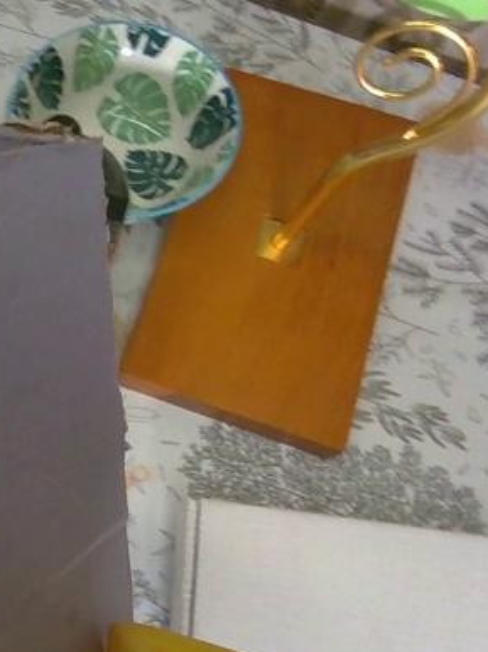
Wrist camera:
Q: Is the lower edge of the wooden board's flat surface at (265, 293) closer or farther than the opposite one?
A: Closer
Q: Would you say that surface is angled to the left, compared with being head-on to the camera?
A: No
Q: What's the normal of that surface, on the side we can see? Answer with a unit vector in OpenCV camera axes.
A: x=0.32, y=-0.38, z=-0.87
